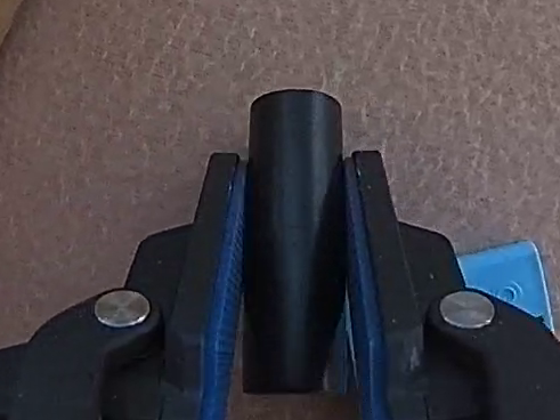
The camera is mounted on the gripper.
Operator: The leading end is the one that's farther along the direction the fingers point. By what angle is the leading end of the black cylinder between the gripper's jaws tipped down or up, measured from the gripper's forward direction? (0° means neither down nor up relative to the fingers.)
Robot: Up by 41°.
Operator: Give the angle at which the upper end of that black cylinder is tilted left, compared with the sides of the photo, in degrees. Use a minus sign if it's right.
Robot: -2
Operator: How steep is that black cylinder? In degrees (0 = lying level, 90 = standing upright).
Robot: 12°.
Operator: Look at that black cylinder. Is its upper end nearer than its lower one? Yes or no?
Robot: No.
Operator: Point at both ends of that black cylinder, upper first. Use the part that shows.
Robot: <298, 90> and <287, 395>
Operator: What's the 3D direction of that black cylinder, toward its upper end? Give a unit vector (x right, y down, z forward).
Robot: (0.04, -0.96, 0.29)
